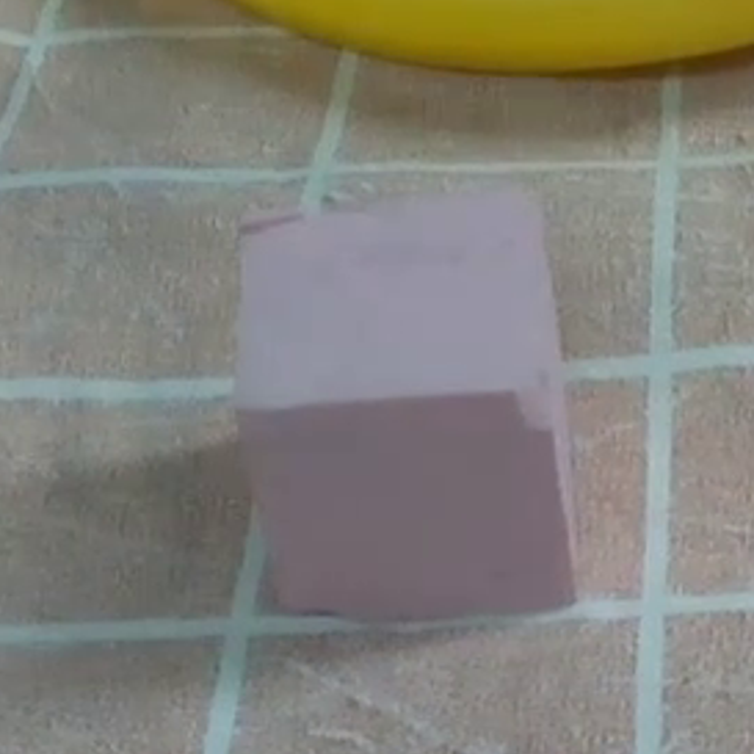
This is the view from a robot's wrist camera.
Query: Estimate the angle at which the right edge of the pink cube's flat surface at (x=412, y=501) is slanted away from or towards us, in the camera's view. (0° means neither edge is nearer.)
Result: towards us by 5°
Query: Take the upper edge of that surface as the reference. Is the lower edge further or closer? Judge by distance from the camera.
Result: further
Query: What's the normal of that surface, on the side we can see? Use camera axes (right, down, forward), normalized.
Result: x=-0.07, y=0.68, z=-0.73
